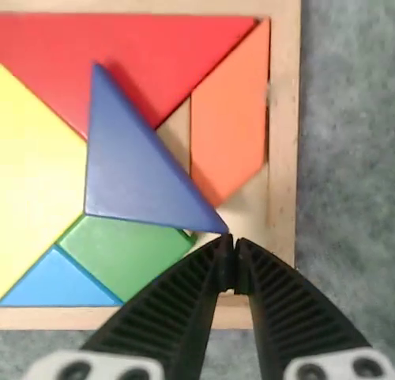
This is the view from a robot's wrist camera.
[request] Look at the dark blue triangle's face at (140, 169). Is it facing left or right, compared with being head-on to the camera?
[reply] Left
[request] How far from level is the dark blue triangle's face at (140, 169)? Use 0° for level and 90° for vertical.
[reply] 1°
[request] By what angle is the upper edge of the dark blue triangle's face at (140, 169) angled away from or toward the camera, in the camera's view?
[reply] Toward by 8°
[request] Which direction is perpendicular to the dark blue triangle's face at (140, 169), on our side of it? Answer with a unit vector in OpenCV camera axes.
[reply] (-0.14, 0.18, -0.97)
